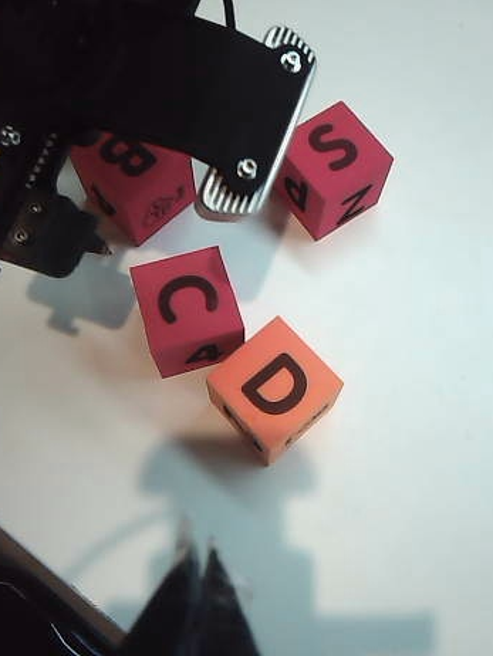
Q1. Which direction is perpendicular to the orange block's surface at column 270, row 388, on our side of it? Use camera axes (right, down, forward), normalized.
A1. (0.00, -0.33, -0.94)

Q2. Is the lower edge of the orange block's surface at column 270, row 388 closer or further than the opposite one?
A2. closer

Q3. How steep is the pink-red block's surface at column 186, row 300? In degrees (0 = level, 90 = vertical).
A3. 0°

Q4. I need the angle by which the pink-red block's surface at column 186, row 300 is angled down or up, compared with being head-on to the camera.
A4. 22° up

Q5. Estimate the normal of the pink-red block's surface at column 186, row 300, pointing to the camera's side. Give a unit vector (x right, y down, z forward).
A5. (0.00, -0.33, -0.94)

